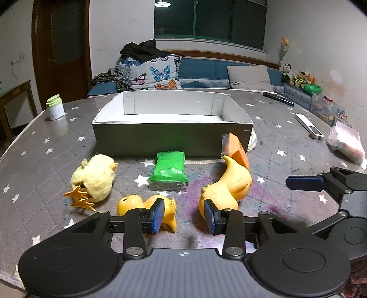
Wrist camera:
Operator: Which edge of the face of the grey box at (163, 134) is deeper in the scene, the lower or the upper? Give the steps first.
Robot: Normal (right, down, forward): x=0.05, y=0.60, z=-0.80
Result: Lower
